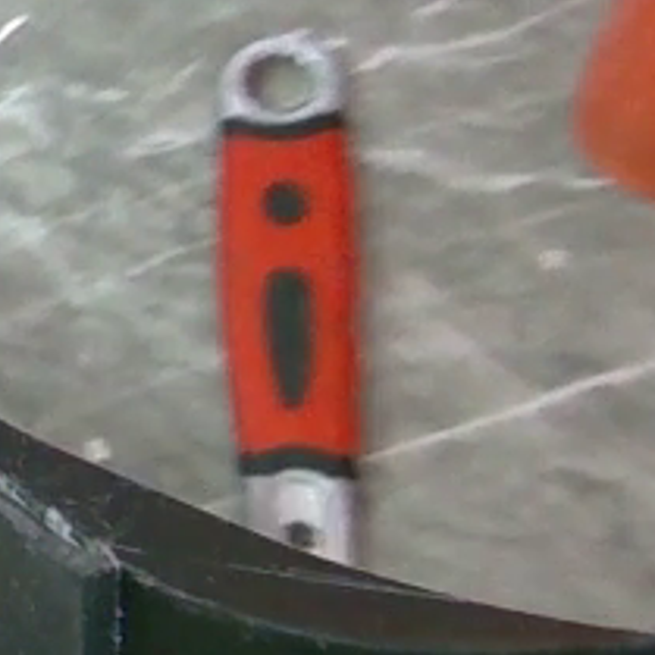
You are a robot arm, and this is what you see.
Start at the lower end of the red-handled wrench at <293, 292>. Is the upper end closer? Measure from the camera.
No.

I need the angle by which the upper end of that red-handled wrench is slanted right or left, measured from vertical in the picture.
Left by 3 degrees.

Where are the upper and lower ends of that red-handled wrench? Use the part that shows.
<277, 34> and <308, 559>

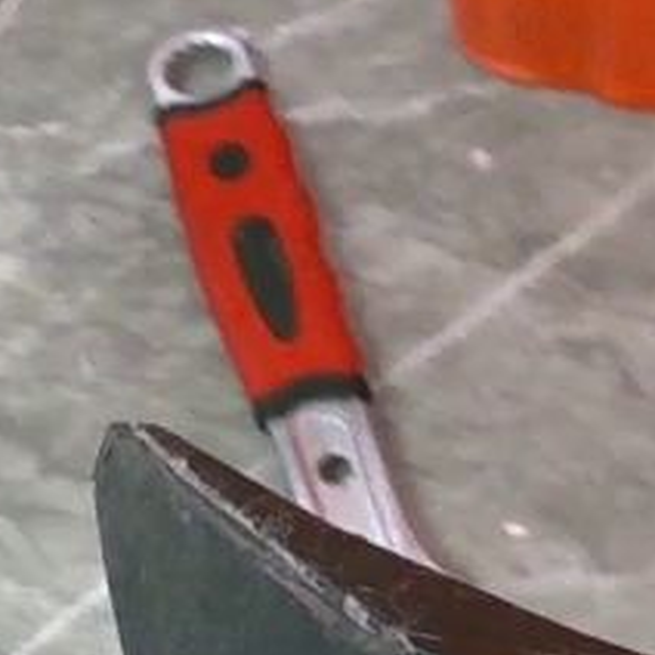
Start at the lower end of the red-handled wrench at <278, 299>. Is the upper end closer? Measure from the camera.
No.

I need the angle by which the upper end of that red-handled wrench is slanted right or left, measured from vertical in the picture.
Left by 20 degrees.

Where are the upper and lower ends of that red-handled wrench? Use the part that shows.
<183, 35> and <378, 577>

